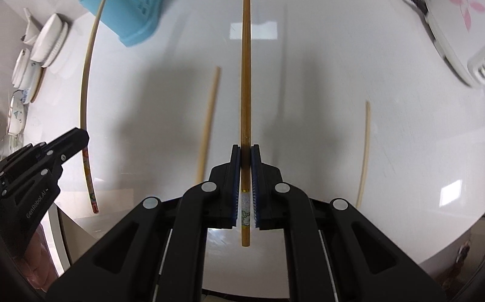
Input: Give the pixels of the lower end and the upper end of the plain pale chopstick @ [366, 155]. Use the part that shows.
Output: [357, 208] and [367, 101]
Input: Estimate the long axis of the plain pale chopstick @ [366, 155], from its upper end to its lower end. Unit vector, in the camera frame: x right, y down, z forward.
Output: x=-0.17, y=0.98, z=-0.02
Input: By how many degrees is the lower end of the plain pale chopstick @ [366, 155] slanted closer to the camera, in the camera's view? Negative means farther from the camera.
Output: 4
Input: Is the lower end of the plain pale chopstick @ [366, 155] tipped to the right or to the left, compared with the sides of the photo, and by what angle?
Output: left by 5°
